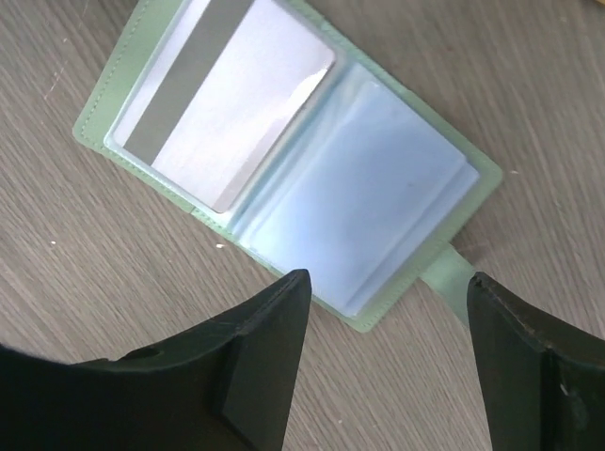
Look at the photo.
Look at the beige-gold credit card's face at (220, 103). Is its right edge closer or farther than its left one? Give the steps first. Normal (right, down, forward): [-0.17, 0.30, -0.94]
Result: Closer.
